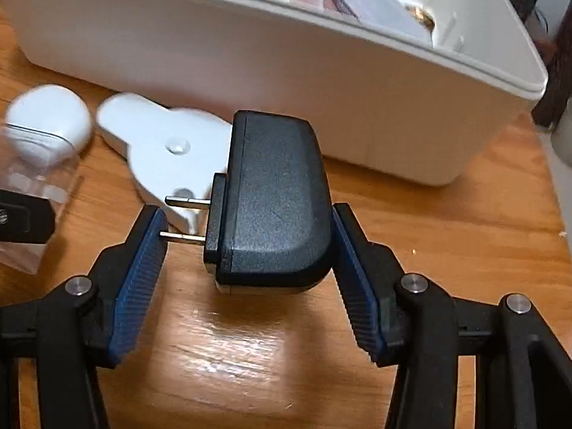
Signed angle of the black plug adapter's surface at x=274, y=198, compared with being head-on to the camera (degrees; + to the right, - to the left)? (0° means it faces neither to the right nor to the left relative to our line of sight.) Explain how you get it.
Normal (right, down, forward): x=0.16, y=-0.50, z=-0.85
Result: 9

